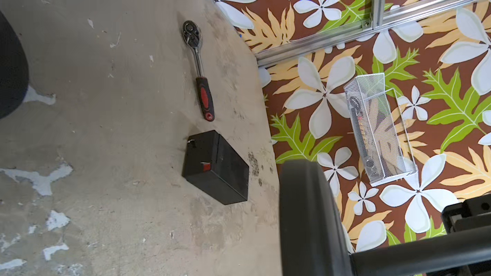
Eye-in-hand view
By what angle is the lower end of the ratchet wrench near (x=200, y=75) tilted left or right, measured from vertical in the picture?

12° right

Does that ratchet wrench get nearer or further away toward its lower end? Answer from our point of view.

Nearer

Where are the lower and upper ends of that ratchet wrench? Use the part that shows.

(x=210, y=121) and (x=189, y=20)

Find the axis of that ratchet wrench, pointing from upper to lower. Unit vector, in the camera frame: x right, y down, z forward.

(0.16, 0.96, -0.24)

